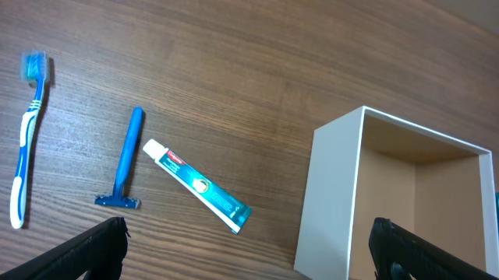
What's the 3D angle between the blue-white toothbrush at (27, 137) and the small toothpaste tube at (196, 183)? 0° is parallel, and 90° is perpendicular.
53°
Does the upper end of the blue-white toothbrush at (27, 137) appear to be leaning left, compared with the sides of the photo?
no
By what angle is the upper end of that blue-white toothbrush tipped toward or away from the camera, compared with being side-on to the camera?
away by 12°
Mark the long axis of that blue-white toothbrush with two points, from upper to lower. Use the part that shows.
(42, 51) and (11, 228)
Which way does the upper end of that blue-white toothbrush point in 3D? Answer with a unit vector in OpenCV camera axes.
(-0.03, -0.98, 0.22)
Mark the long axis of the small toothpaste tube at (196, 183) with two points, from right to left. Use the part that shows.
(246, 221) and (146, 143)
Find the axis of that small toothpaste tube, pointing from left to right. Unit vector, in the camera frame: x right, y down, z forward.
(0.74, 0.64, 0.19)
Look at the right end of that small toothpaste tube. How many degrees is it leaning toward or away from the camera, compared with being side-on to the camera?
away by 9°
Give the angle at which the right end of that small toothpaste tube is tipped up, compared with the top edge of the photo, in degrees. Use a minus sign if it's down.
-38
